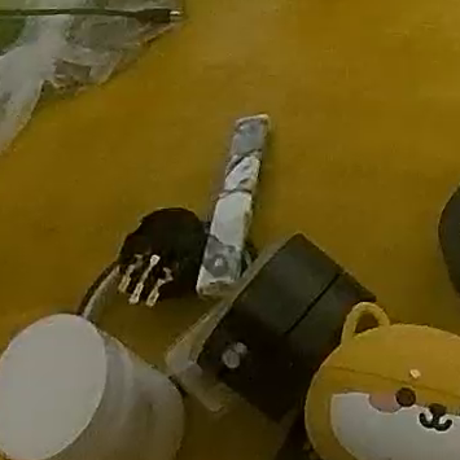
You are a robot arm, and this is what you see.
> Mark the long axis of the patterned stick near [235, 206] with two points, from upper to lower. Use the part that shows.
[254, 114] and [218, 299]
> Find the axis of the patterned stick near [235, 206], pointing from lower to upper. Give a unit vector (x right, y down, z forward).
x=0.10, y=-0.66, z=0.75
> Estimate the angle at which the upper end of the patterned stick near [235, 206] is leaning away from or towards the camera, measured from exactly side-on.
51° away
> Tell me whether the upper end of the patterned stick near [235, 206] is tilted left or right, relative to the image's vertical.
right
